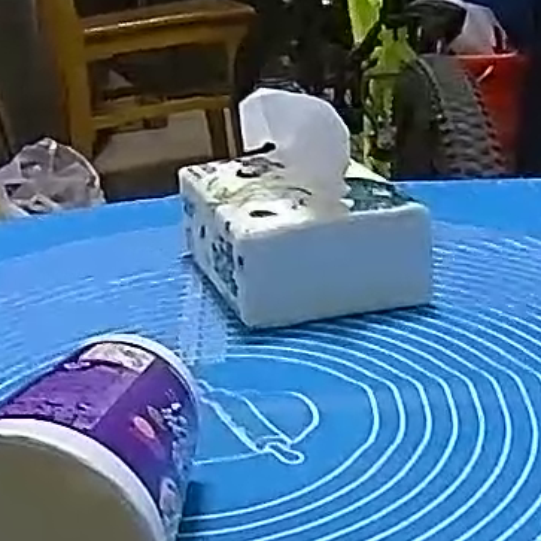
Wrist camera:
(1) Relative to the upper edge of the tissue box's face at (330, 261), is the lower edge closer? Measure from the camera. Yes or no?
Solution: No
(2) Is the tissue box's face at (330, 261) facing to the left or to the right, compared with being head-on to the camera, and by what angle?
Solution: To the right by 18°
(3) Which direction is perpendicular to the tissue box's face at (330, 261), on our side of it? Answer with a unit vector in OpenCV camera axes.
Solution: x=0.25, y=0.24, z=-0.94
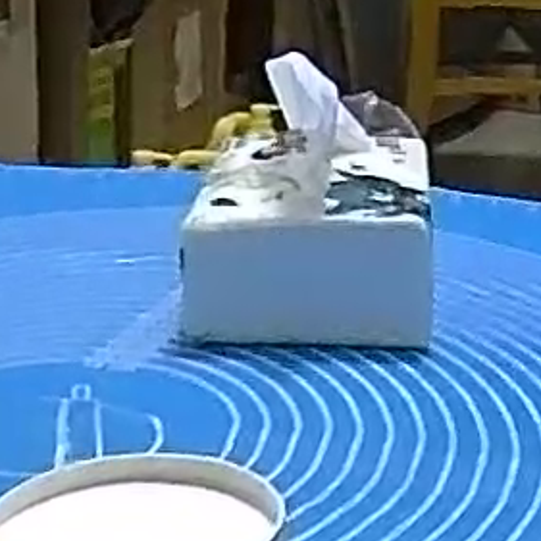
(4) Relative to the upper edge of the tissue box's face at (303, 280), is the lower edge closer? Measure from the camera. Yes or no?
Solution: No
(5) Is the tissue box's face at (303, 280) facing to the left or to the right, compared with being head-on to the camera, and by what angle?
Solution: To the left by 4°
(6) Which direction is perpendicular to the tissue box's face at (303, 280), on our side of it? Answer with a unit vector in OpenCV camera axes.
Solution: x=-0.09, y=0.25, z=-0.96
